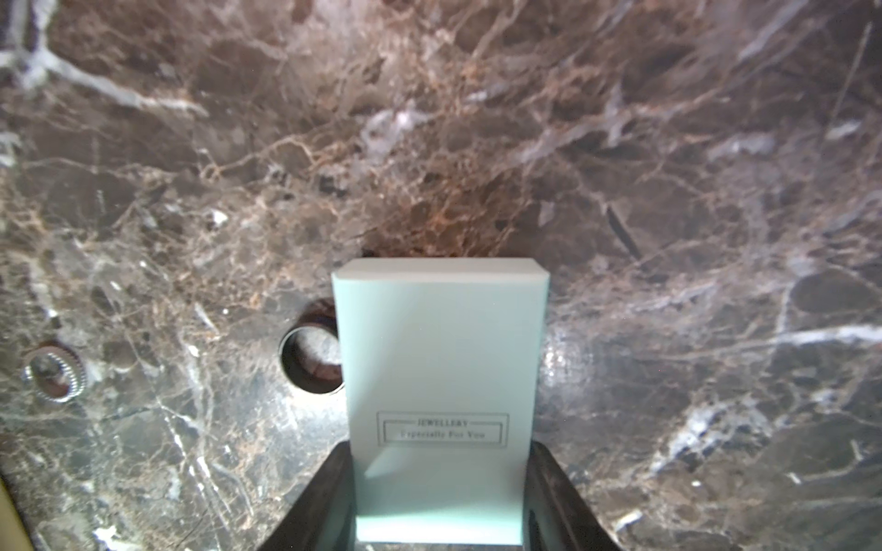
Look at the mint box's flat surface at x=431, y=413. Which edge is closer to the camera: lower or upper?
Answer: The upper edge.
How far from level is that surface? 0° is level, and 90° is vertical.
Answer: 3°.
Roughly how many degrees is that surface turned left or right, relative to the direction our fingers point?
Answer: 0°.
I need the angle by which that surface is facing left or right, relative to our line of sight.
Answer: 2° left.
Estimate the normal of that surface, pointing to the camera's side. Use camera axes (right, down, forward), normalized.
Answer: x=0.00, y=0.25, z=-0.97
